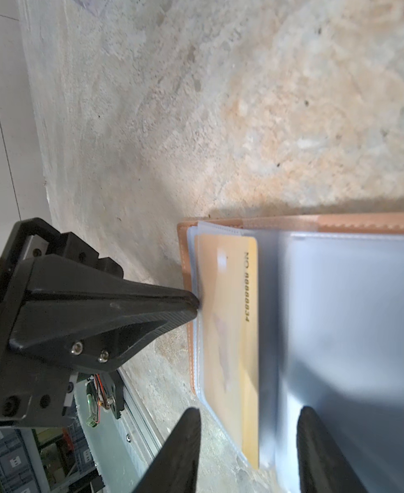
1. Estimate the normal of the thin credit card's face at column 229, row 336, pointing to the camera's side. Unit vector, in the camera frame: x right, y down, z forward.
x=-0.91, y=0.08, z=-0.41
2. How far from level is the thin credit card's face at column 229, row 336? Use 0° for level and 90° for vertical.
10°
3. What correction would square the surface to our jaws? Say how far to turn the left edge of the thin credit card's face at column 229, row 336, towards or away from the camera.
turn it 58° towards the camera
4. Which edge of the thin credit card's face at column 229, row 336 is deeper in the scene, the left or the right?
the left edge
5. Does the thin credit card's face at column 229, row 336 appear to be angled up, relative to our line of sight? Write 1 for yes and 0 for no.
0
